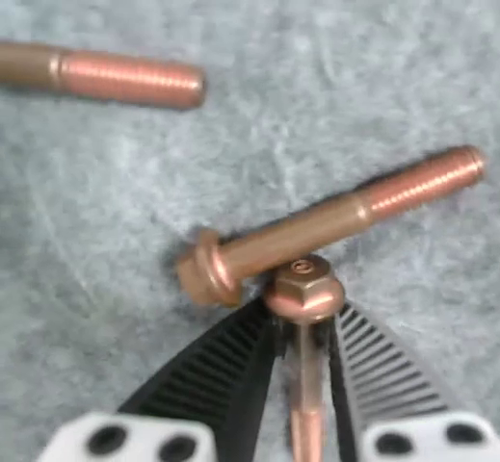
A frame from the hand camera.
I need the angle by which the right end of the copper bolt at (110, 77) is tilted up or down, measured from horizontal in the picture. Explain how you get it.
Ends: right (204, 90); left (0, 63)
Result: down by 7°
